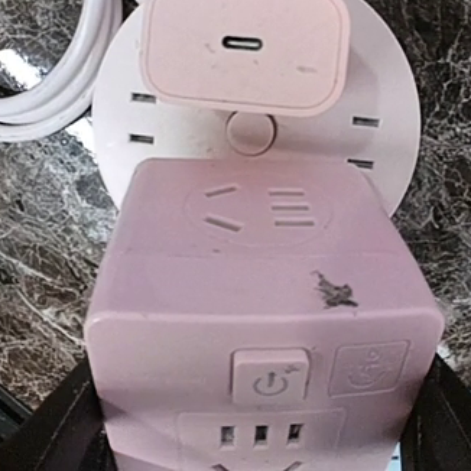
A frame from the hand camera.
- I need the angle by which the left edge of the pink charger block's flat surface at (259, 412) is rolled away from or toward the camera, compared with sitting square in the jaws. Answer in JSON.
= {"direction": "toward", "degrees": 4}
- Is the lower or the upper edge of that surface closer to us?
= Upper
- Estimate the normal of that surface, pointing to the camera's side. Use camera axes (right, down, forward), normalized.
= (0.03, 0.50, -0.87)
